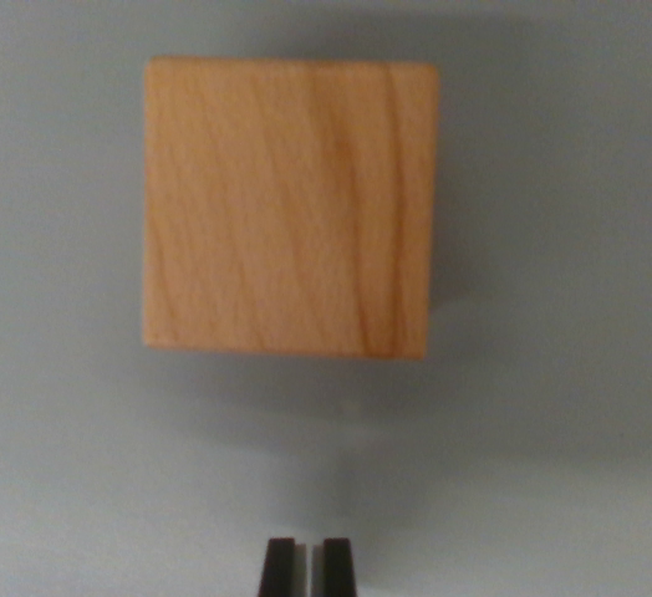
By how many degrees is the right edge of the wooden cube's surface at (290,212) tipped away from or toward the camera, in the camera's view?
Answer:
Toward by 3°
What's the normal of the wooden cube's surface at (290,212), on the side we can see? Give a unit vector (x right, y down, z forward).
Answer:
(0.00, 0.06, -1.00)
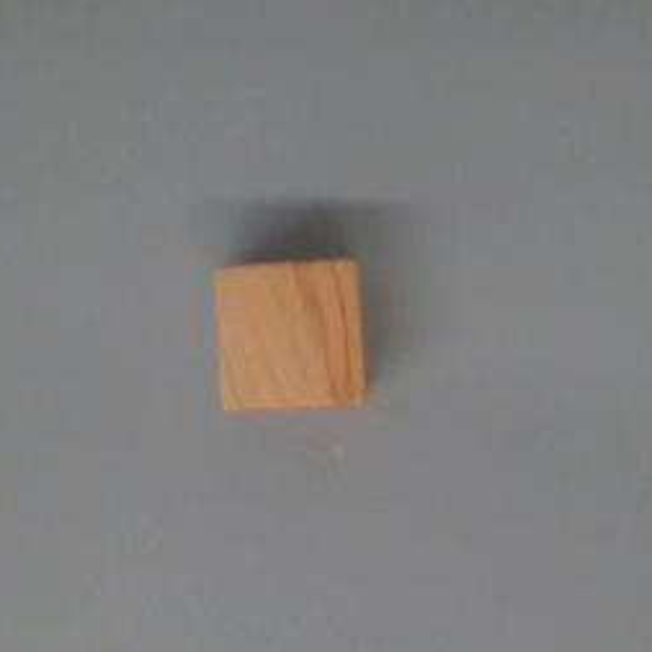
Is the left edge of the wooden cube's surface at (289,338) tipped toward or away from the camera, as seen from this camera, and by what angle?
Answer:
Away by 2°
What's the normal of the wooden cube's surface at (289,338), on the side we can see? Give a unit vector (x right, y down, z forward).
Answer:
(-0.01, -0.01, -1.00)
